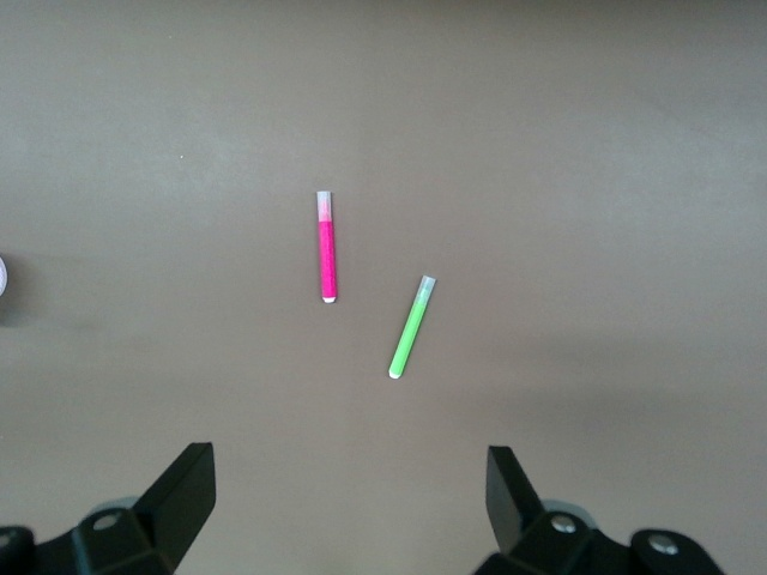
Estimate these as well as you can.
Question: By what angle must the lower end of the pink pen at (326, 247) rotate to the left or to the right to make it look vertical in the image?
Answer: turn it to the left by 3°

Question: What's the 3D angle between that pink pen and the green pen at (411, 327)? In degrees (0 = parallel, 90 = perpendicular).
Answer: 22°

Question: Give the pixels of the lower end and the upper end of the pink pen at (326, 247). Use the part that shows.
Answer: (330, 302) and (323, 192)

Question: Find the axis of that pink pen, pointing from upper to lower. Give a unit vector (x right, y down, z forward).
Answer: x=0.04, y=0.99, z=0.11

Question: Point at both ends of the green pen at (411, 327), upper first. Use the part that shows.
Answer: (429, 276) and (393, 378)

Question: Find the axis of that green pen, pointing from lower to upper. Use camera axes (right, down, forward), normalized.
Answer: x=0.32, y=-0.94, z=-0.13

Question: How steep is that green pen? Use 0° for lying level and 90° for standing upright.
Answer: 1°

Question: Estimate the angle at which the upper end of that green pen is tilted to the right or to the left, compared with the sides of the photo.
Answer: to the right by 20°

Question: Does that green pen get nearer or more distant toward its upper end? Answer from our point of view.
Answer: nearer

